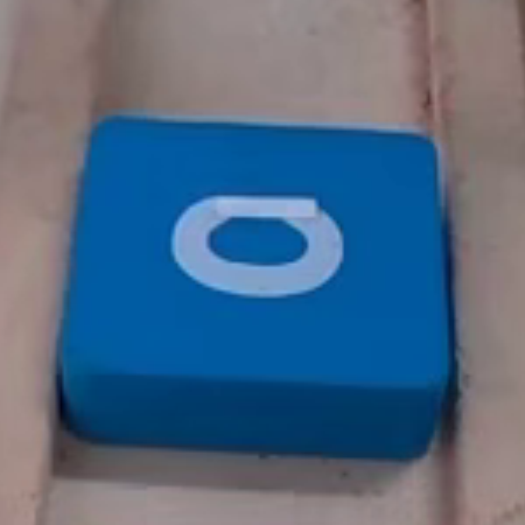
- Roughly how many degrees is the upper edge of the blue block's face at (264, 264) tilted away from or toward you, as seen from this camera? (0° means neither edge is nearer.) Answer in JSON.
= {"direction": "away", "degrees": 46}
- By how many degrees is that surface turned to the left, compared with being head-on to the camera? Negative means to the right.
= -5
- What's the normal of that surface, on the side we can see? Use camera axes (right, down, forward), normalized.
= (0.07, -0.71, -0.70)
